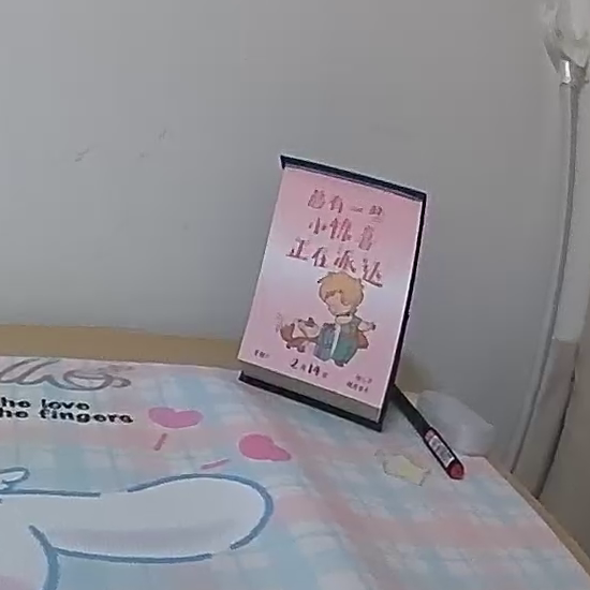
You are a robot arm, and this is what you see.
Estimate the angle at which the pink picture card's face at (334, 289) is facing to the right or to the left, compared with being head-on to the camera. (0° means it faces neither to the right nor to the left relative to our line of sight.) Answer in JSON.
{"direction": "left", "degrees": 4}
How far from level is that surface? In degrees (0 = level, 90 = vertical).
62°
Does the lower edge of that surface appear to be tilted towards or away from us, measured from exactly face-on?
Towards
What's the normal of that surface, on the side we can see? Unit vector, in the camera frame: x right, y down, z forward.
x=-0.12, y=-0.32, z=-0.94
